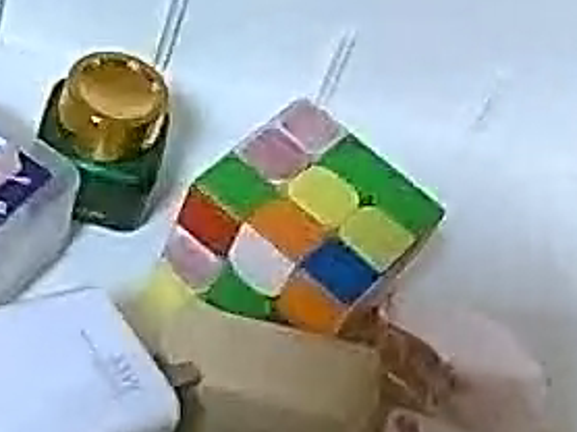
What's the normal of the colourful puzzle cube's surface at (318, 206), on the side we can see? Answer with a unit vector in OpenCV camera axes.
x=0.32, y=-0.62, z=-0.71
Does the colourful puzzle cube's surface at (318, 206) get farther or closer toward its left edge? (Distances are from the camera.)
Closer
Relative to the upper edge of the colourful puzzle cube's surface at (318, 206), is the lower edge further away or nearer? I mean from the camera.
Nearer
